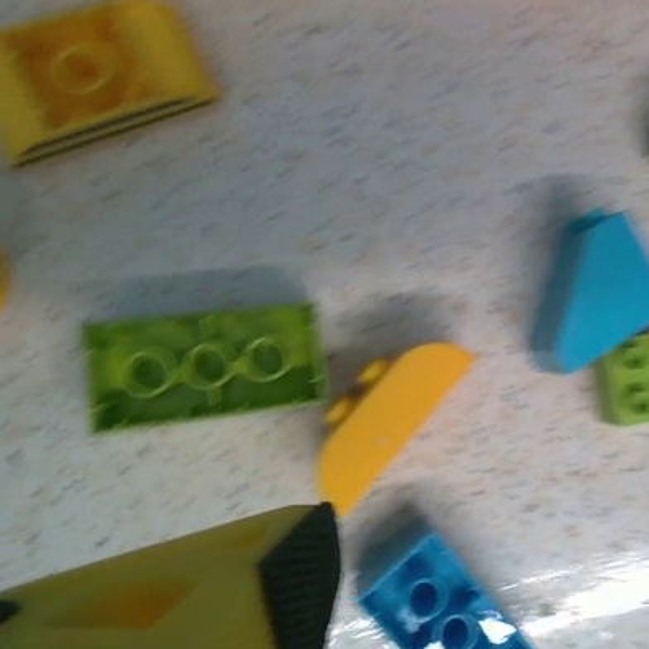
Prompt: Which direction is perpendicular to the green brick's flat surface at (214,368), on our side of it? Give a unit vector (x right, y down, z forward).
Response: (0.01, -0.02, -1.00)

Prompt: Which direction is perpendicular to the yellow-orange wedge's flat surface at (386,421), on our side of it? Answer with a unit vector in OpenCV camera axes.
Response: (0.02, 0.00, -1.00)

